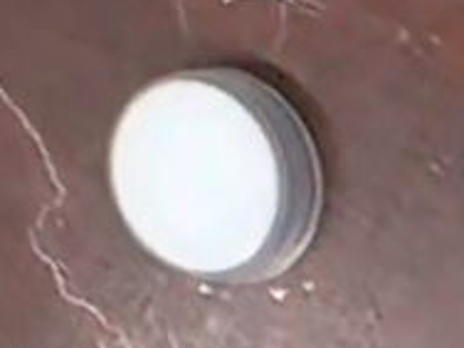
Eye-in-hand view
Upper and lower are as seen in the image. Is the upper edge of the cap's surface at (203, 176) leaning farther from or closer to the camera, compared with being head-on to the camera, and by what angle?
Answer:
closer by 3 degrees
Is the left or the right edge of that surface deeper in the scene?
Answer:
left
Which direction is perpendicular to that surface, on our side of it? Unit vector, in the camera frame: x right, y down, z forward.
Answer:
[-0.46, 0.04, -0.89]
